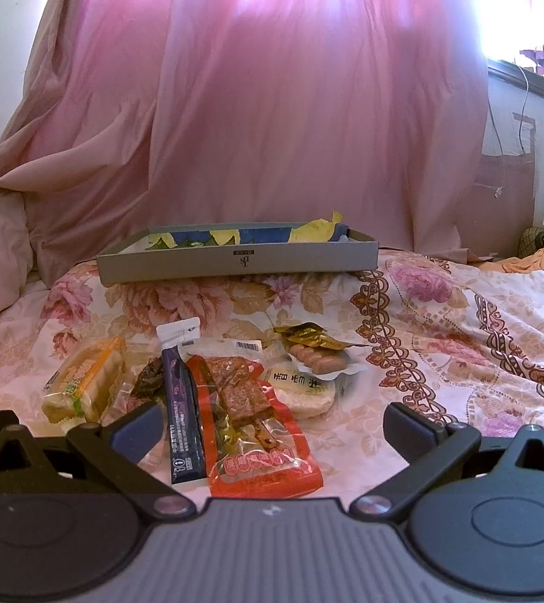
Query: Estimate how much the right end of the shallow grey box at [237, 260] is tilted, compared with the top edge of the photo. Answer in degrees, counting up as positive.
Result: 3
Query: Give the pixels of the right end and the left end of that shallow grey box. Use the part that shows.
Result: [378, 257] and [97, 270]
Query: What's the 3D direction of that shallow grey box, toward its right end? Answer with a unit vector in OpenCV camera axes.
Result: (1.00, -0.04, 0.06)
